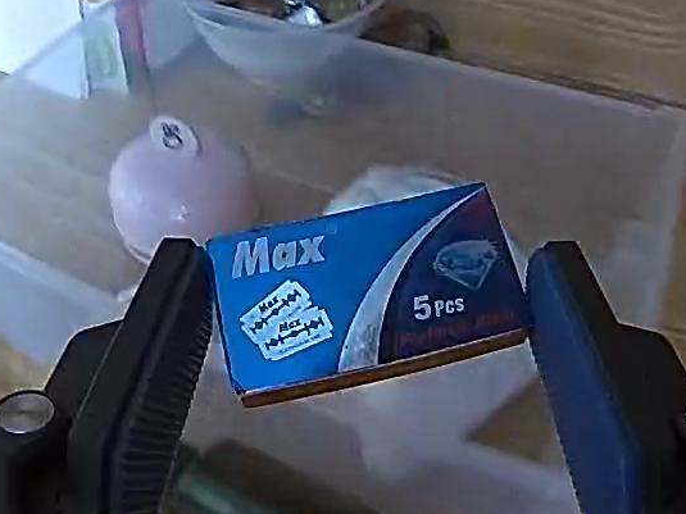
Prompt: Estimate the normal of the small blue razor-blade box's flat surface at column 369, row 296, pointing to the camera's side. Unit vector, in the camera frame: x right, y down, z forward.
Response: [0.03, -0.33, -0.94]

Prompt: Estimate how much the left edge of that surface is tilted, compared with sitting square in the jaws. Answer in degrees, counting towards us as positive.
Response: 3

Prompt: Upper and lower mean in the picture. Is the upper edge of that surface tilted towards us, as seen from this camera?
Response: no

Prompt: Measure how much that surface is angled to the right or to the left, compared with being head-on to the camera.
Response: to the right by 3°

